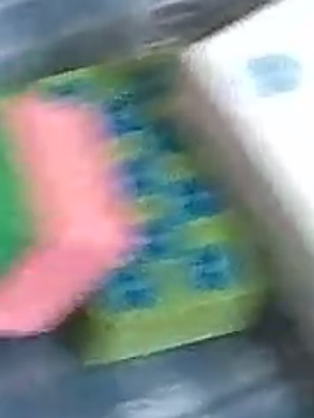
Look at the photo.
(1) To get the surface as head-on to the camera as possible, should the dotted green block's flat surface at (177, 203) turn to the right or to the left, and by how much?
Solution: turn it 11° to the left
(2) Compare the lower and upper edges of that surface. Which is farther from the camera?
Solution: the upper edge
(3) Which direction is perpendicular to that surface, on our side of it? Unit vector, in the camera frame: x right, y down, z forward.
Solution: (0.14, -0.56, -0.82)
